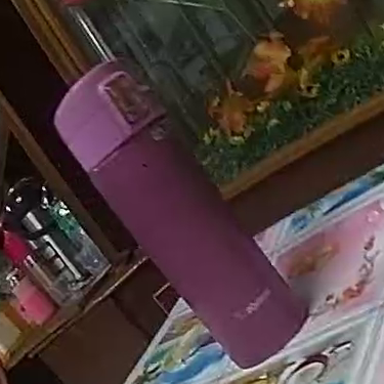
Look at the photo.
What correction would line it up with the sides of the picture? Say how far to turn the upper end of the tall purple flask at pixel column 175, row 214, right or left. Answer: turn it right by 35 degrees
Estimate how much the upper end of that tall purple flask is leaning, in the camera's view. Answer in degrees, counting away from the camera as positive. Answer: -8
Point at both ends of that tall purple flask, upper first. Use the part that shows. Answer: column 82, row 76 and column 276, row 351
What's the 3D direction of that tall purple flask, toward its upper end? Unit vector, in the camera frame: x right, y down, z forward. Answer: x=-0.58, y=-0.81, z=-0.12
